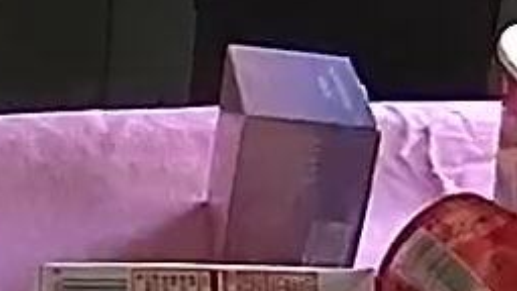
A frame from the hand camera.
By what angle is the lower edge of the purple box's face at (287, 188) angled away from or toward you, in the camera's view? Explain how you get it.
Normal (right, down, forward): x=0.08, y=0.38, z=-0.92
Result: away by 24 deg
